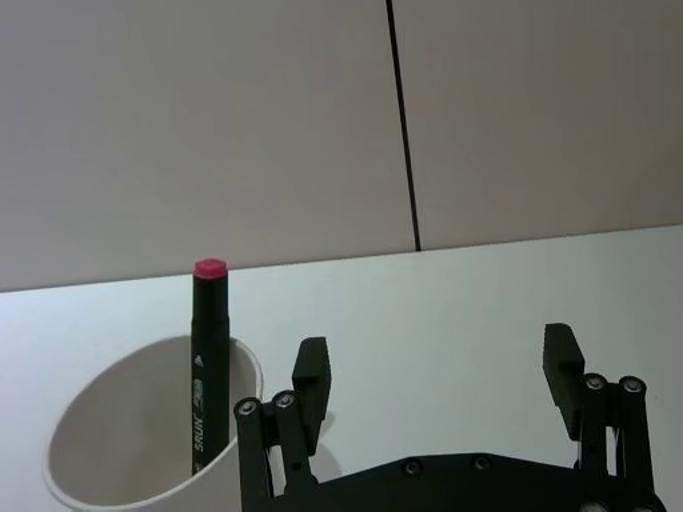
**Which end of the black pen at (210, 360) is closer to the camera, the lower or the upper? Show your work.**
Ends: upper (210, 259); lower (210, 471)
Axis, lower to upper (right, down, forward): x=0.06, y=-0.92, z=-0.40
Result: Upper.

